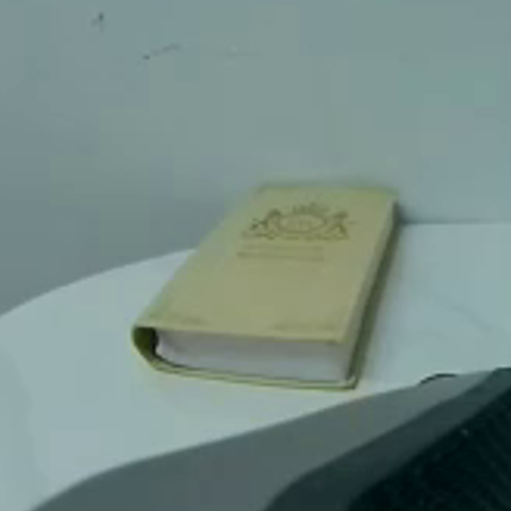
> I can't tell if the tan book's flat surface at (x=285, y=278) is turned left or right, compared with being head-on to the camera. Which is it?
left
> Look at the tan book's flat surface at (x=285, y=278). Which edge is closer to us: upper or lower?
lower
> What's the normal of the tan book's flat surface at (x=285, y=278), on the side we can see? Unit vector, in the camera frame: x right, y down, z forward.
(-0.22, -0.83, -0.52)
